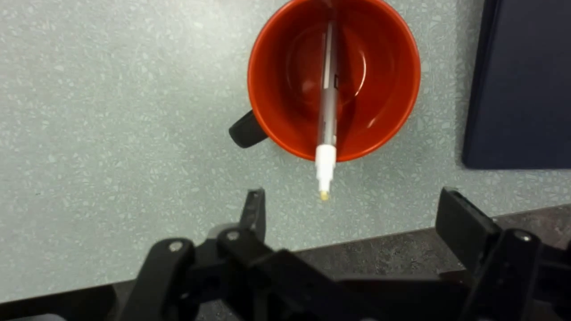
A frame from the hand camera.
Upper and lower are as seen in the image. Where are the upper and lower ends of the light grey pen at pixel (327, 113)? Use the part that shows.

(332, 18) and (323, 200)

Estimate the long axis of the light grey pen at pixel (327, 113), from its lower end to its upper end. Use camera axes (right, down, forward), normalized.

[0.10, -0.90, 0.42]

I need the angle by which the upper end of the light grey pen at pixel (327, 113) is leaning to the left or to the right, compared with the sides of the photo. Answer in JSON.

{"direction": "right", "degrees": 3}

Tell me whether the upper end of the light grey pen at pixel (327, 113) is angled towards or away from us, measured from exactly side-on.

Away.

